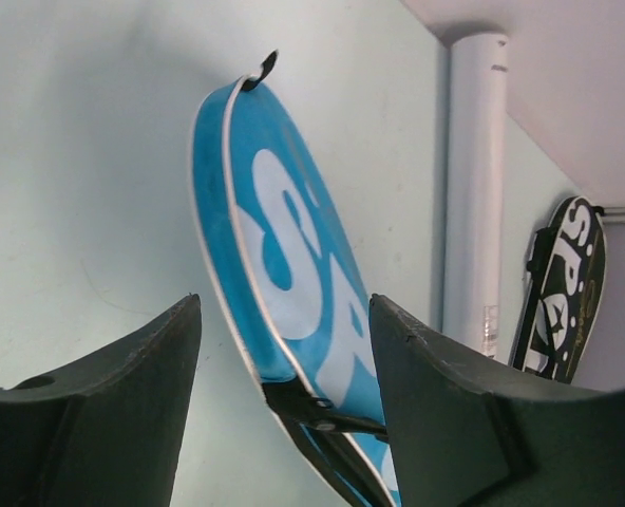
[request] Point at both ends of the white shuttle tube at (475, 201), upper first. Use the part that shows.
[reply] (478, 34) and (472, 354)
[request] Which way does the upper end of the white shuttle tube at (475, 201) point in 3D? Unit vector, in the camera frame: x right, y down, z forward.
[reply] (0.00, -1.00, -0.04)
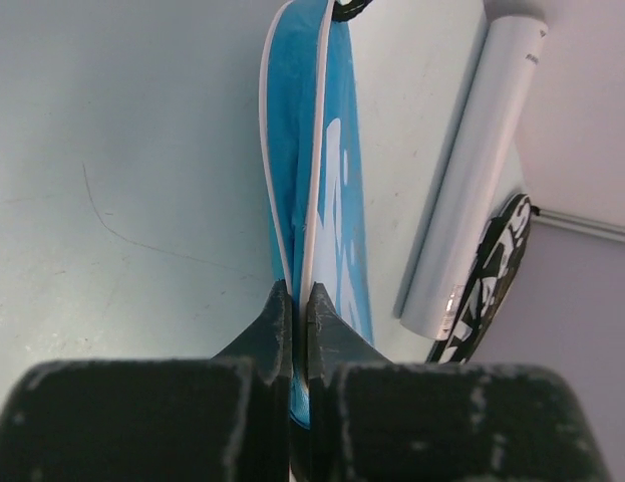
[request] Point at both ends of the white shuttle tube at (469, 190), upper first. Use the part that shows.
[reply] (523, 16) and (423, 336)
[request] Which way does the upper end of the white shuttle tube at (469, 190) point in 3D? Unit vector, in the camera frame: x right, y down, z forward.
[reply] (0.24, -0.96, -0.15)
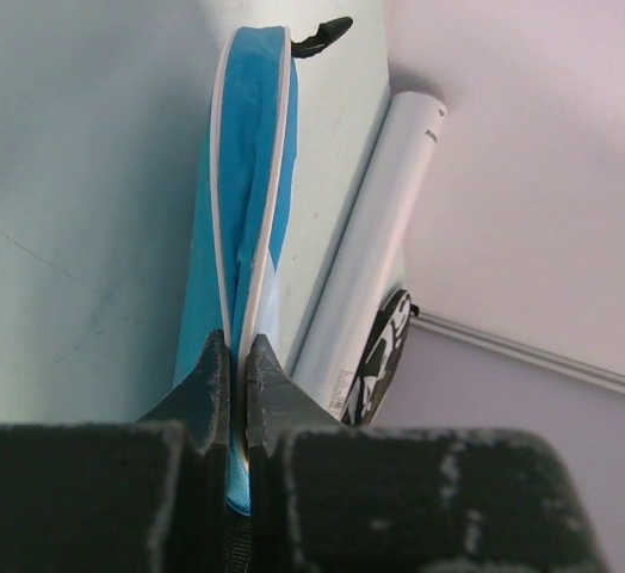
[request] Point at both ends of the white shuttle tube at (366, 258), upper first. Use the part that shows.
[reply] (424, 94) and (311, 407)
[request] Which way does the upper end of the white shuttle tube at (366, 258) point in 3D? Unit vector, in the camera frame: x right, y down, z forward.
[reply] (0.34, -0.94, 0.09)
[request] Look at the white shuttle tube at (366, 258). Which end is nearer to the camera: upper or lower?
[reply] lower
